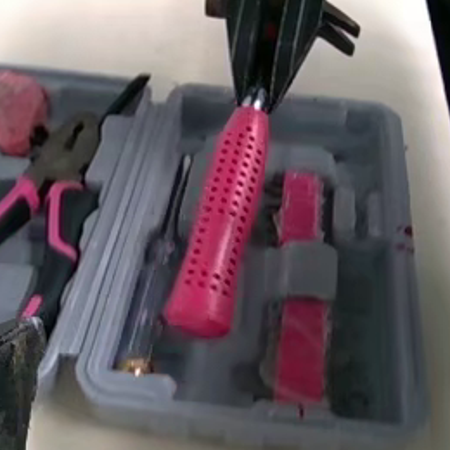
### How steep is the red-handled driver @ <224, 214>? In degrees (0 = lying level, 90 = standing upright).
3 degrees.

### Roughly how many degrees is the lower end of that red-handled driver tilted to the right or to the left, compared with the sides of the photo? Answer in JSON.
{"direction": "left", "degrees": 15}

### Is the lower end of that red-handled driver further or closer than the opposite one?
Closer.

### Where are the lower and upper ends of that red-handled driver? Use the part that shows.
<192, 335> and <257, 90>

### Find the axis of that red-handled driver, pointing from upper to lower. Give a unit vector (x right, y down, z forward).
[-0.20, 0.75, -0.64]

